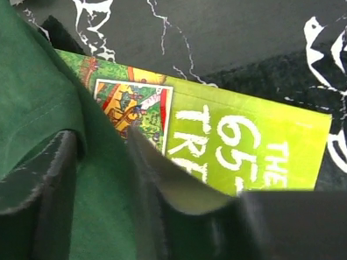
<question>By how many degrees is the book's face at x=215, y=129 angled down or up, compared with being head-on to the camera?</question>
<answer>Down by 1°</answer>
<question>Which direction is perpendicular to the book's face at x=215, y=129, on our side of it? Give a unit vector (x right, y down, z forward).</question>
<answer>x=-0.14, y=0.02, z=-0.99</answer>
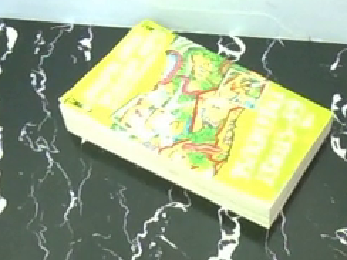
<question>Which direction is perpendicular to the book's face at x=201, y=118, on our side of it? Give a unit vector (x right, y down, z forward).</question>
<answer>x=-0.06, y=-0.66, z=-0.75</answer>
